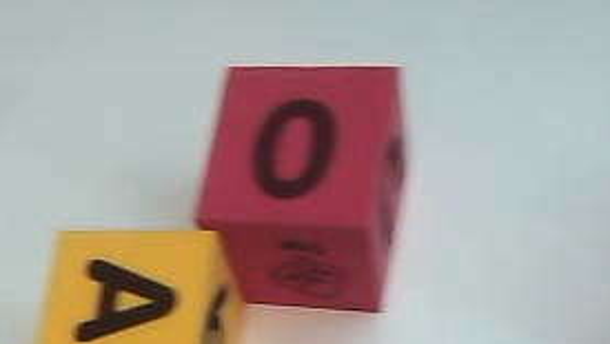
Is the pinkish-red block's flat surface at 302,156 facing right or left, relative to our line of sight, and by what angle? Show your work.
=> Normal (right, down, forward): (-0.14, -0.54, -0.83)
Result: 10 degrees left
